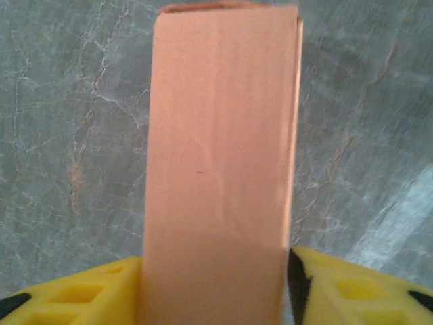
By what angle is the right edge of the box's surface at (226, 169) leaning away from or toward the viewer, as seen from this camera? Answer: 7 deg toward
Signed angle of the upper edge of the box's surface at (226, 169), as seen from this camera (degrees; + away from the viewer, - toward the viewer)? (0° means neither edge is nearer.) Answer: -3
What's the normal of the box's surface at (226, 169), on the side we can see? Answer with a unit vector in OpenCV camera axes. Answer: [-0.16, 0.03, -0.99]
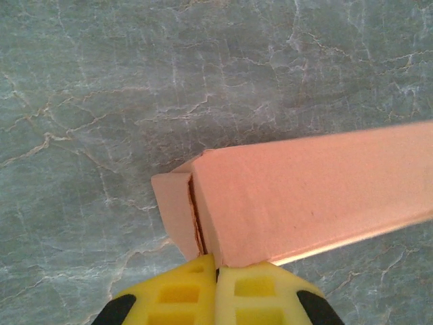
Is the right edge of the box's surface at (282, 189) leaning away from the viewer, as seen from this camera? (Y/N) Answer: Y
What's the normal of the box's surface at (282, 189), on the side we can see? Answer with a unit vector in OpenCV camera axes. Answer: [0.26, -0.39, -0.88]
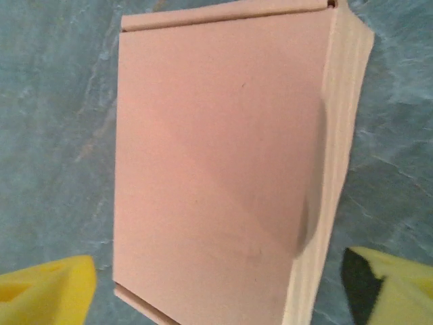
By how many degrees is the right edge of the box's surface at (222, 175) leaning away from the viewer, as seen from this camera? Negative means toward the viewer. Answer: -35
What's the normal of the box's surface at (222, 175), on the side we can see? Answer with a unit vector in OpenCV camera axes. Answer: [-0.58, 0.09, -0.81]
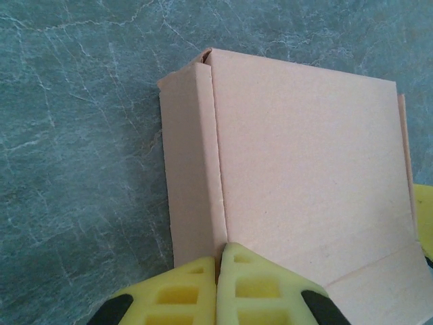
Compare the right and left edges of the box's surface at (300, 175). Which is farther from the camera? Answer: Right
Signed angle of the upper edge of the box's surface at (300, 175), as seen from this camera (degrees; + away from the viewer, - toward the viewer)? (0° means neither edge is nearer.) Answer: 3
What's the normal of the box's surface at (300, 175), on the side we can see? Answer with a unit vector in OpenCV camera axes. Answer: [0.52, -0.07, -0.85]
